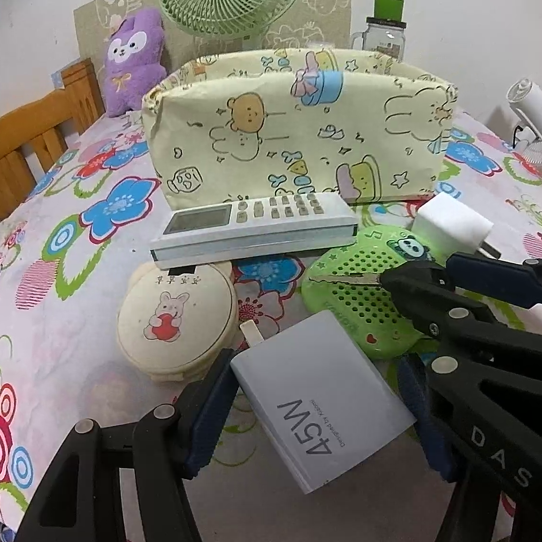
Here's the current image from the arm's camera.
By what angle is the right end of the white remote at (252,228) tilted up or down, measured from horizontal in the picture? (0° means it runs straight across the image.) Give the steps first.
Ends: right (357,217); left (149,244)
Result: 7 degrees up
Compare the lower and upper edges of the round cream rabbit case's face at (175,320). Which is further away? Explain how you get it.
Normal (right, down, forward): (-0.10, -0.64, -0.76)
Result: Upper
